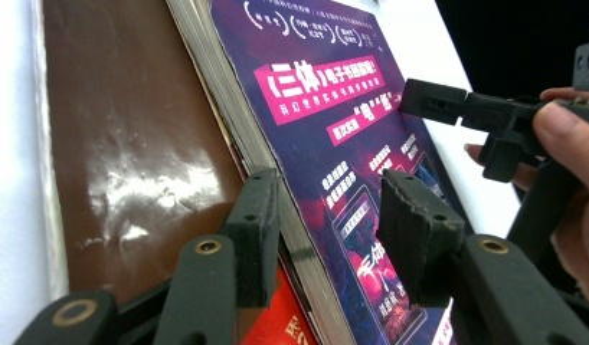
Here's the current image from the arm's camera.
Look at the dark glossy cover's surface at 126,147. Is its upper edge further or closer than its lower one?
further
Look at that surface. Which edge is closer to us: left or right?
left
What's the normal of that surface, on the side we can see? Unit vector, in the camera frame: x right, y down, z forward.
x=0.68, y=-0.33, z=-0.65
